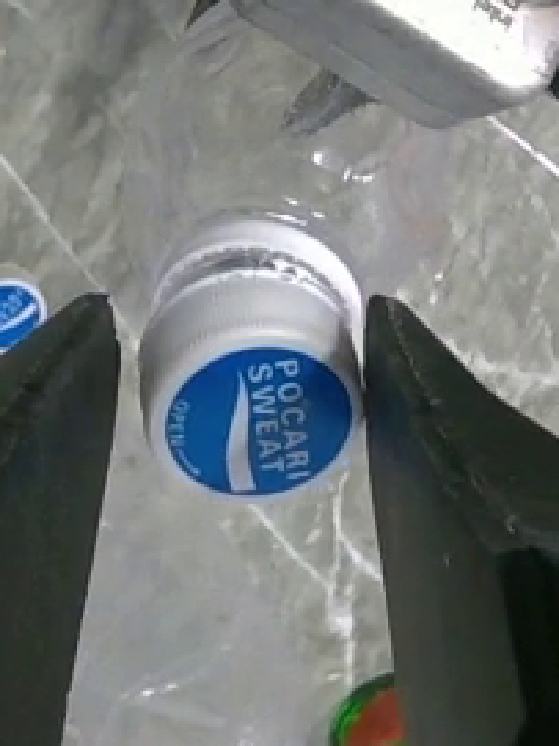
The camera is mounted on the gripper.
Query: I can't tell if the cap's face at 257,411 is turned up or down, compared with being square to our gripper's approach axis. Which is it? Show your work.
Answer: Normal (right, down, forward): [0.06, 0.54, -0.84]
Fingers: [0.01, -0.86, 0.50]
Result: Up
